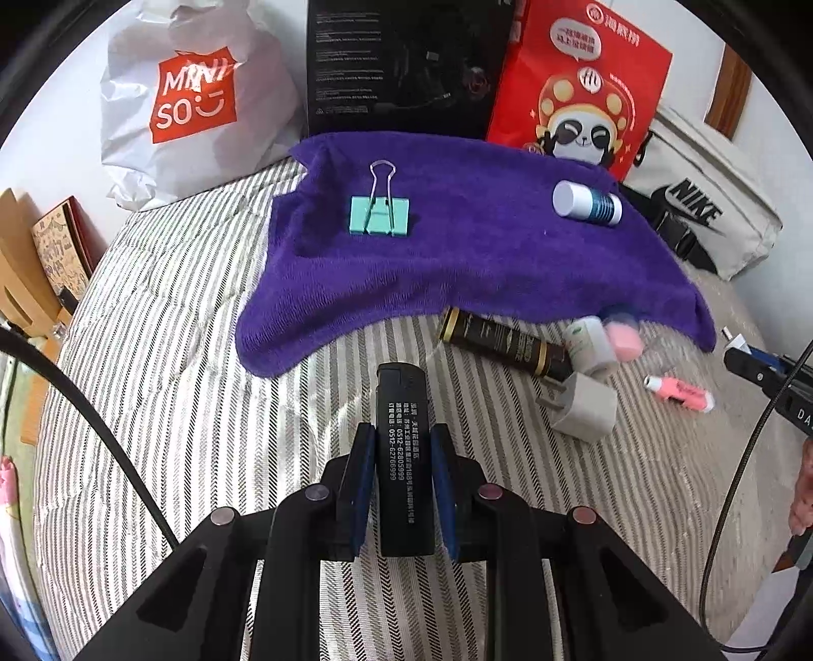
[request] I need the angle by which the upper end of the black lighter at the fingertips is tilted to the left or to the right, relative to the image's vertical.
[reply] 2 degrees left.
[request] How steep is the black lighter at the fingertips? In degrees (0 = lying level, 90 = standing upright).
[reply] 1 degree.
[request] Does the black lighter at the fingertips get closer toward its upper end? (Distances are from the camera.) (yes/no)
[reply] No.
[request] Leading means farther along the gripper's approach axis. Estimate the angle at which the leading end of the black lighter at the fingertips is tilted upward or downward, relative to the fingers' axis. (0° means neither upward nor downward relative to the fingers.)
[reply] 44 degrees up.
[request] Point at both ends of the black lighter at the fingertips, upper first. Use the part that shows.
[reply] <401, 361> and <408, 557>
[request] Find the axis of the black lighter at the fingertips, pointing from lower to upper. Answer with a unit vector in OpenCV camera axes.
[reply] [-0.04, -0.82, 0.57]
